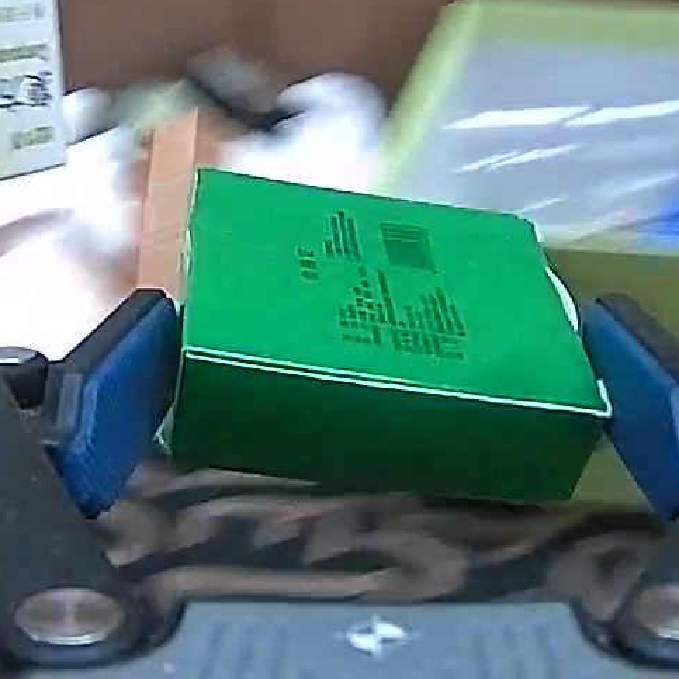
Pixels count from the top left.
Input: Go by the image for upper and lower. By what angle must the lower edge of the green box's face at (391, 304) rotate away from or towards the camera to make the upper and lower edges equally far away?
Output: turn it away from the camera by 52 degrees
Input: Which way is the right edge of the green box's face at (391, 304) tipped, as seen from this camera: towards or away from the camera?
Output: away
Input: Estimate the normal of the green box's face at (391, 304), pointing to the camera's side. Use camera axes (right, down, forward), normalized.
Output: [0.18, -0.75, -0.63]
